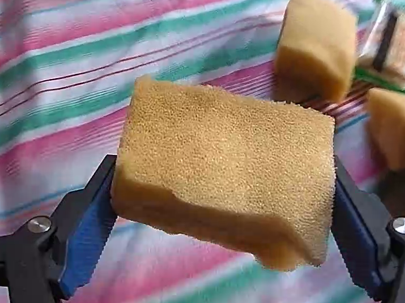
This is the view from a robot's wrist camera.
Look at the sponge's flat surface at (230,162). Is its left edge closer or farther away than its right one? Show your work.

Normal (right, down, forward): x=0.14, y=-0.45, z=-0.88
Result: Closer.

